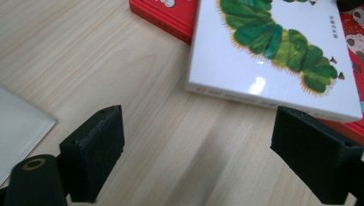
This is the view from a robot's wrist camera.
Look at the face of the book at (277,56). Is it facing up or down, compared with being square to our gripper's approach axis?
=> Up
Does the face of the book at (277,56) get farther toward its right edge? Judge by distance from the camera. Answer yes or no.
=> Yes
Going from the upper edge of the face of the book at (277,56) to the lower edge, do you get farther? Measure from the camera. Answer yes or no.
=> No
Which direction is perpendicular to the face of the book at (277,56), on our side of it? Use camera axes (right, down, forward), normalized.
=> (0.14, -0.33, -0.94)
